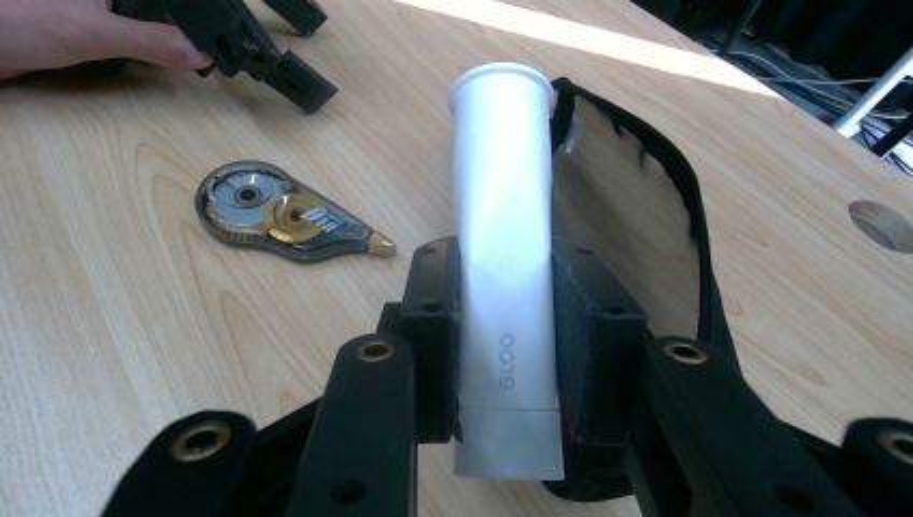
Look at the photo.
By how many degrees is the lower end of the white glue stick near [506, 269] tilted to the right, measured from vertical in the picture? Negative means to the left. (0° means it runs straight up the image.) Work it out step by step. Ends: lower [510, 478]; upper [501, 63]
Result: 1
